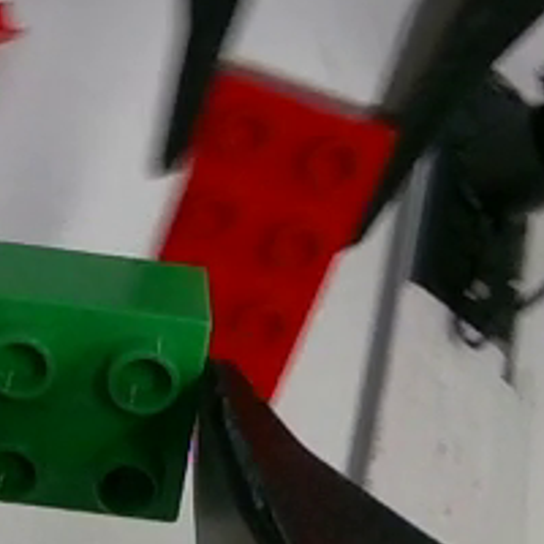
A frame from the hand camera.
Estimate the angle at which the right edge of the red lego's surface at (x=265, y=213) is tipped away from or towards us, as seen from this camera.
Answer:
Away by 3°.
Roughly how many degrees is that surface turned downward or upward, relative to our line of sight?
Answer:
Down by 15°.
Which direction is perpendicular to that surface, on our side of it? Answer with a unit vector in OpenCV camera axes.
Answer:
x=0.06, y=0.32, z=-0.95
